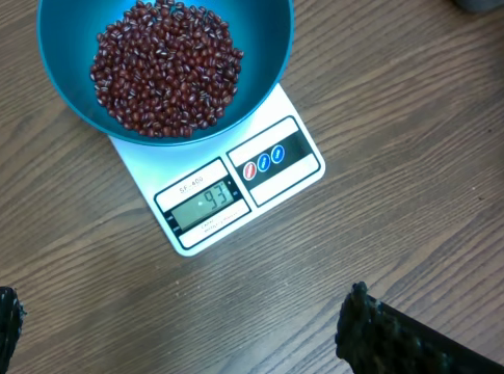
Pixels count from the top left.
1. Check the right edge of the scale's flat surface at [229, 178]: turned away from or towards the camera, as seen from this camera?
away
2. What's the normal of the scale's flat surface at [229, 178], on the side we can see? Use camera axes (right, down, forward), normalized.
[0.24, 0.01, -0.97]
